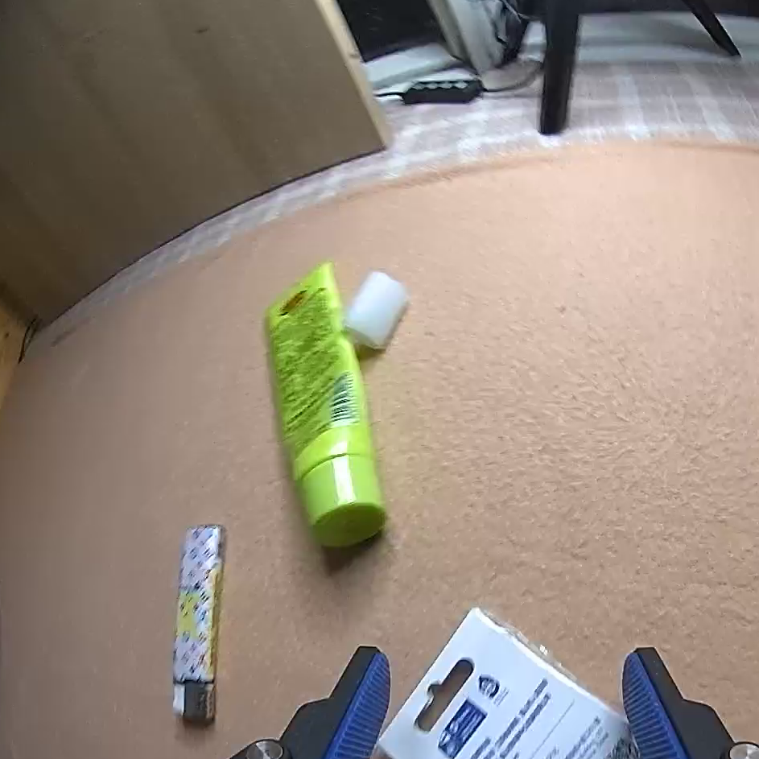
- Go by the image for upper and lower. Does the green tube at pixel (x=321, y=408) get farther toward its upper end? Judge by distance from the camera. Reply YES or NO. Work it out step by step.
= Ends: upper (x=298, y=268); lower (x=352, y=548)
Axis, lower to upper (right, down, forward): (-0.21, -0.63, 0.75)
Result: YES
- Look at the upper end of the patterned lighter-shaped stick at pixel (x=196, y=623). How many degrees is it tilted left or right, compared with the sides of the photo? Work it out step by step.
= Ends: upper (x=206, y=523); lower (x=195, y=724)
Result: Right by 3°
